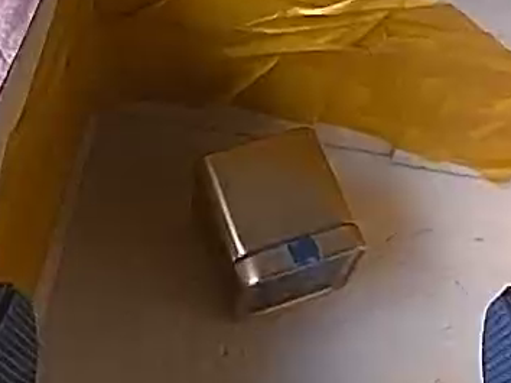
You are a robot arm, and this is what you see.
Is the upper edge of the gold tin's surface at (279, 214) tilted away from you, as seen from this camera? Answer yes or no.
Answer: Yes.
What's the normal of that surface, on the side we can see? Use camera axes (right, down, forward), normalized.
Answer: [0.07, -0.41, -0.91]
